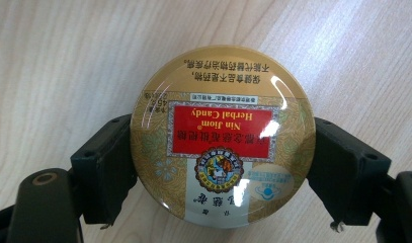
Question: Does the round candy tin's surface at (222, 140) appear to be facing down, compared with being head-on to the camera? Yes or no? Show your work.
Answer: Normal (right, down, forward): [0.00, 0.09, -1.00]
Result: yes

